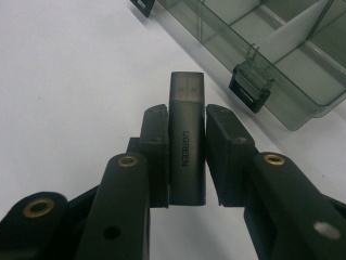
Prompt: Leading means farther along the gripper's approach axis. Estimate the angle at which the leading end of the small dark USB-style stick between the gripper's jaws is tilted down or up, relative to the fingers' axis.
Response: up by 57°

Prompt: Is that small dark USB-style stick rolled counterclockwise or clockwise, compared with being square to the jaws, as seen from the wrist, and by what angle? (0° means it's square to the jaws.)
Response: clockwise by 2°

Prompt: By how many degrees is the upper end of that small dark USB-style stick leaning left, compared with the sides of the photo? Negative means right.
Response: -1

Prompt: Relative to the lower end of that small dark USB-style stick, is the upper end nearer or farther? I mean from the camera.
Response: farther

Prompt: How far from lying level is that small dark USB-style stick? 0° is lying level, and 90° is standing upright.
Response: 4°

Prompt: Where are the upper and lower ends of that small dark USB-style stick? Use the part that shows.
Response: column 188, row 71 and column 186, row 205

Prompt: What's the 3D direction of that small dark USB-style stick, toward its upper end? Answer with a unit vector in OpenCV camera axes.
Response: (0.03, -0.96, 0.26)

